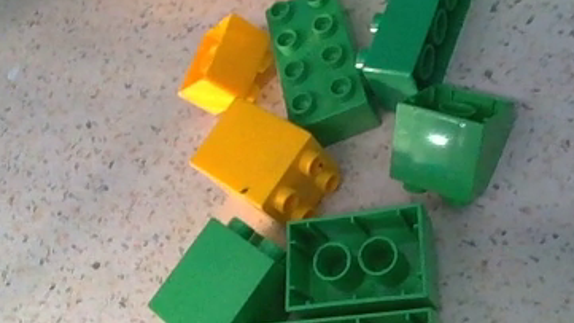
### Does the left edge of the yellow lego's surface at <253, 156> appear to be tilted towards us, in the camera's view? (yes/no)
No.

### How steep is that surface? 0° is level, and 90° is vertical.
1 degree.

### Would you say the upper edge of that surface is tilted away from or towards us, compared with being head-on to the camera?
Away.

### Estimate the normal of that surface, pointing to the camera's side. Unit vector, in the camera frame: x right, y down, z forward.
x=-0.39, y=-0.44, z=-0.81

